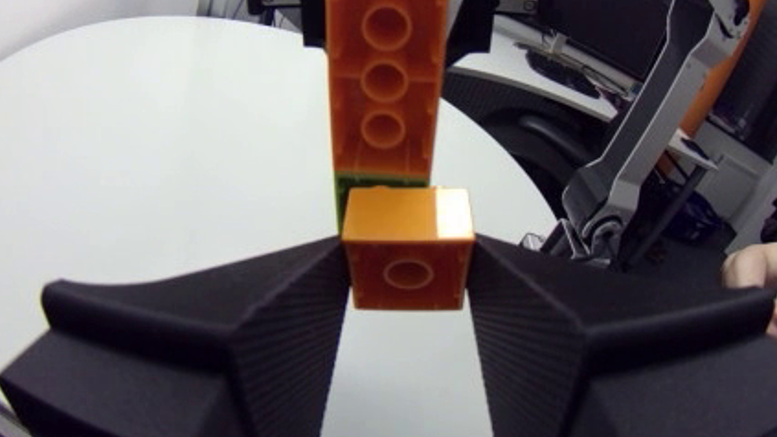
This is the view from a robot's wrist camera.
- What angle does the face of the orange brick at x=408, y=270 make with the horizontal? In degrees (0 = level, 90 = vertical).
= 89°
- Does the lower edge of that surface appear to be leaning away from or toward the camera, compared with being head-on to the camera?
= away
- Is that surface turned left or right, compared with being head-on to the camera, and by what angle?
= 1° left
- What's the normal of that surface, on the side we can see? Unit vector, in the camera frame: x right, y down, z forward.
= [-0.05, 0.65, -0.76]
